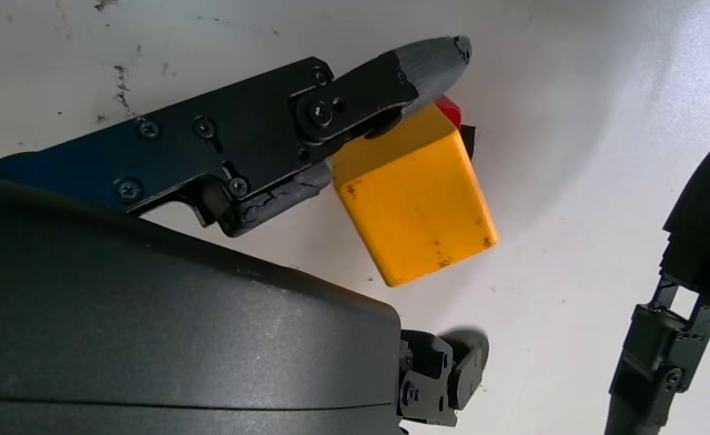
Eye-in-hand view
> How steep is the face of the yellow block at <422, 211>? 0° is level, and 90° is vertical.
2 degrees
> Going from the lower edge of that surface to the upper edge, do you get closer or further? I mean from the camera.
closer
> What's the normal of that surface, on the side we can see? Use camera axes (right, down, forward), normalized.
(0.05, 0.47, -0.88)
